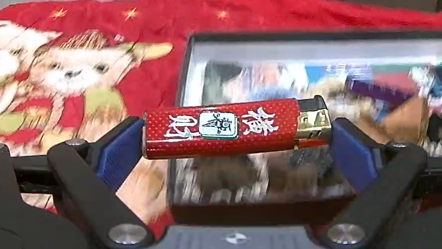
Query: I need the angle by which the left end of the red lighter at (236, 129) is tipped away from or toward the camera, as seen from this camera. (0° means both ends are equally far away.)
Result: Toward the camera by 5°.
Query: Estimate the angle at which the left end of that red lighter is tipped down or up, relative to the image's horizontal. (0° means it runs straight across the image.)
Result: Down by 4°.
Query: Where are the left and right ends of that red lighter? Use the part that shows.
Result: (142, 134) and (330, 120)
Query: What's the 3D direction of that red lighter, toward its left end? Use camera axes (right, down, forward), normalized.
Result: (-1.00, 0.07, -0.04)
